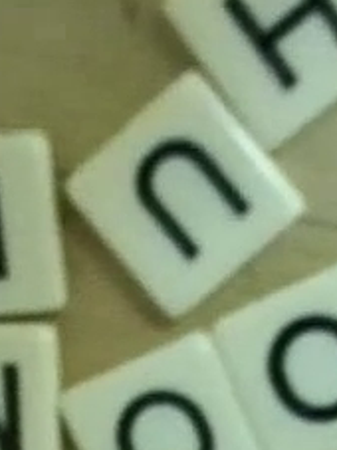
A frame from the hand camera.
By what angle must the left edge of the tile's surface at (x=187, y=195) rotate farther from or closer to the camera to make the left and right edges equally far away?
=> turn it closer to the camera by 5 deg
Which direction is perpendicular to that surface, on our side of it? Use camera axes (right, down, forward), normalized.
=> [-0.10, 0.02, -0.99]
